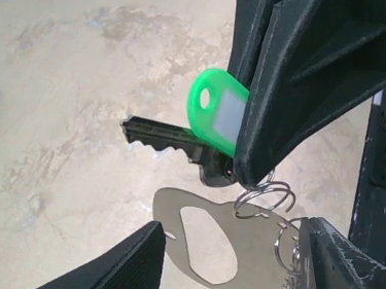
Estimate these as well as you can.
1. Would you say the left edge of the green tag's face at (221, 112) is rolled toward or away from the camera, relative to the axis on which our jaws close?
toward the camera
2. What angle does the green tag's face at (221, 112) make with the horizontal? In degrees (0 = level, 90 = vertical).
69°
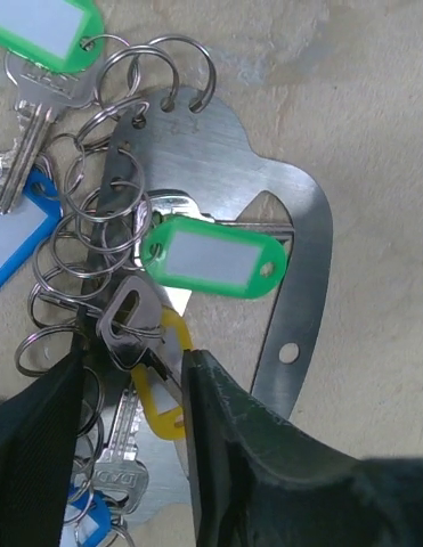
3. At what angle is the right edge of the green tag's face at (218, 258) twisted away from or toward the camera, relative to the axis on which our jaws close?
away from the camera by 14°
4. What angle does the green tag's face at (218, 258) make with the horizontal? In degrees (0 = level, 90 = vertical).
3°
